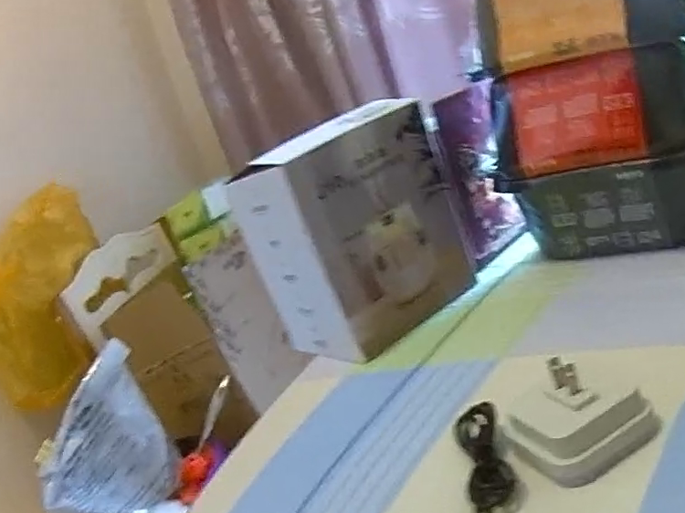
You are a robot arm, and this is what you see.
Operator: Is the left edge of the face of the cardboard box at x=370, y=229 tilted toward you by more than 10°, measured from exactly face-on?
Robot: yes
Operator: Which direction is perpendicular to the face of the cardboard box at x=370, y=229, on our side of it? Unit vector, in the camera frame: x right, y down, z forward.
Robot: [0.48, 0.01, -0.88]
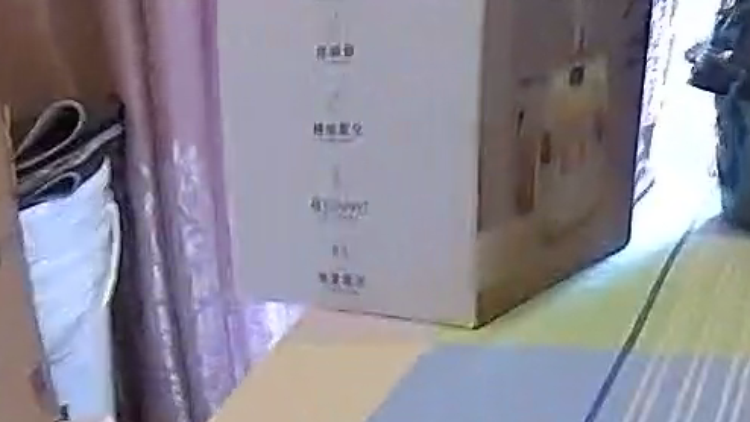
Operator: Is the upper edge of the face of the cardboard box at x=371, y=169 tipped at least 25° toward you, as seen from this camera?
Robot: no
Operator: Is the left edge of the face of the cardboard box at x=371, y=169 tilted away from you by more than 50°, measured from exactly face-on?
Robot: no
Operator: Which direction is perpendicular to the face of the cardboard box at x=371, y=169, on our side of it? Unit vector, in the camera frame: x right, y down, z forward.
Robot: [-0.59, 0.24, -0.77]
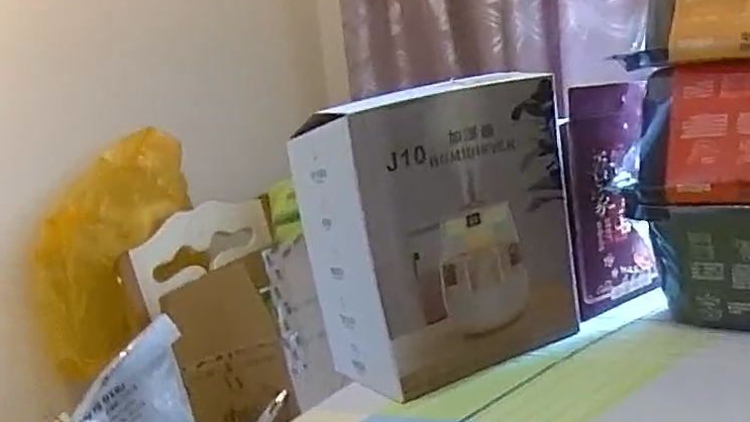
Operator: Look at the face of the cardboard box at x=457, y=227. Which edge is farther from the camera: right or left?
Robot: right
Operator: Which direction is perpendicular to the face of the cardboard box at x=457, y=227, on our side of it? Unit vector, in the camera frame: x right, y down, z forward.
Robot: [0.34, 0.00, -0.94]
